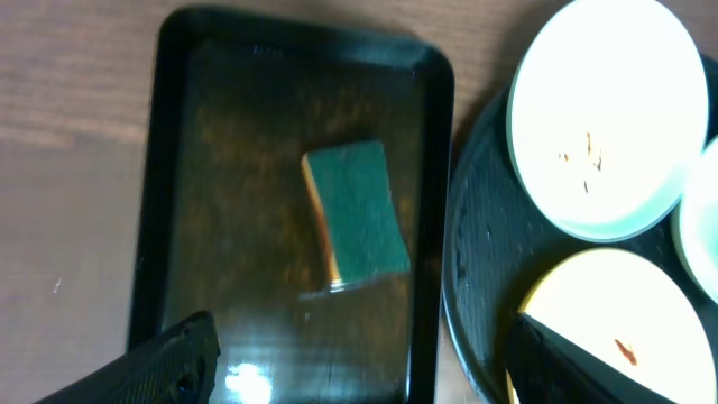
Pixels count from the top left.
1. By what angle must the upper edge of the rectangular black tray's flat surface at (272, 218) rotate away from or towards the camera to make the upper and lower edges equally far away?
0°
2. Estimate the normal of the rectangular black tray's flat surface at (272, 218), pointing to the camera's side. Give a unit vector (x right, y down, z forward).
(0.19, -0.04, -0.98)
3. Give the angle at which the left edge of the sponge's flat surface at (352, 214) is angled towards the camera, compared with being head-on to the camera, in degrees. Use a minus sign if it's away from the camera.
10
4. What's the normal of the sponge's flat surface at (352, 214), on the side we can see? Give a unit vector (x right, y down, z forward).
(0.18, -0.06, -0.98)
